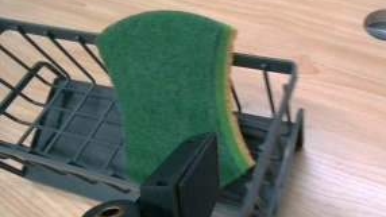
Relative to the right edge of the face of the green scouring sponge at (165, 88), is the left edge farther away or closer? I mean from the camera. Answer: farther away
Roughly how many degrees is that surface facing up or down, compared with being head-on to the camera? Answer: 3 degrees down
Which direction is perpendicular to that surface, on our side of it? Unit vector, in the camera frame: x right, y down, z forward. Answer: x=-0.49, y=0.10, z=-0.87
